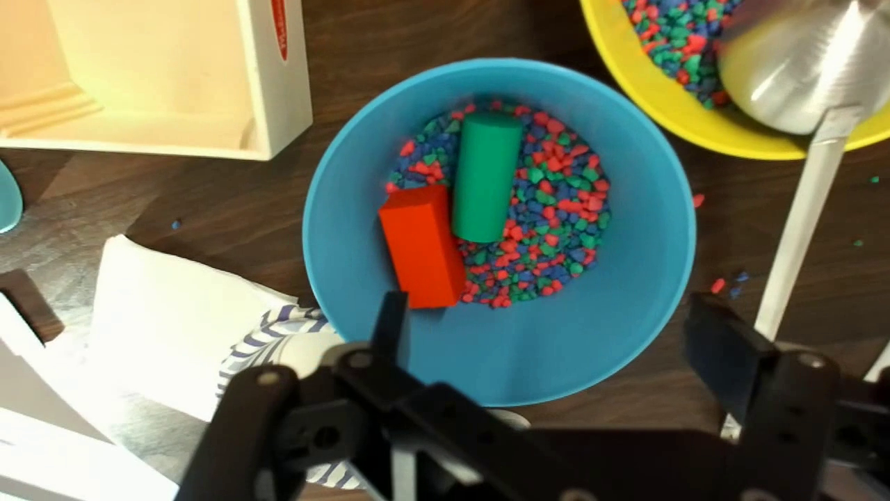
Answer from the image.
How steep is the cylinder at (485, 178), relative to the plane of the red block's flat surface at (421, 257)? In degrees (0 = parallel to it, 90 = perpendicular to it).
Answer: 1 degree
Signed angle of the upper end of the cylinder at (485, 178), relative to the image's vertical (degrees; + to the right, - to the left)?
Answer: 8
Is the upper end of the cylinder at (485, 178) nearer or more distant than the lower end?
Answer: nearer
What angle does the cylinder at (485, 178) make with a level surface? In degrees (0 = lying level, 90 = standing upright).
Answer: 2 degrees
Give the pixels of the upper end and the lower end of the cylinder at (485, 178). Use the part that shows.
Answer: (494, 111) and (475, 242)
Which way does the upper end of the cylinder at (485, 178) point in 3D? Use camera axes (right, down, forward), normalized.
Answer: x=0.11, y=-0.89, z=-0.44
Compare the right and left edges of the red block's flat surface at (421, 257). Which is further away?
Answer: left
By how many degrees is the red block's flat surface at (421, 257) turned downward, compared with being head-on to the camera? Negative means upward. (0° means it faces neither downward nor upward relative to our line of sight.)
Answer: 27
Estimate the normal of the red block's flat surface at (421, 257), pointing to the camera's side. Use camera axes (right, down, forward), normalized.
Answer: x=-0.22, y=0.42, z=-0.88
